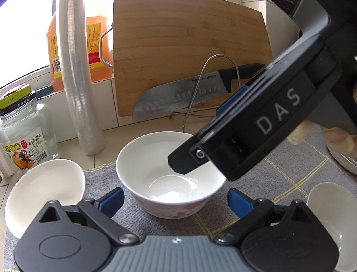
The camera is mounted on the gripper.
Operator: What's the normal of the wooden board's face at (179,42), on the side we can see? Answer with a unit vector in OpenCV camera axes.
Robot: x=0.28, y=0.13, z=-0.95
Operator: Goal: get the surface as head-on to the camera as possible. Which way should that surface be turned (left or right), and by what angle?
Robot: Turn it 18 degrees left.
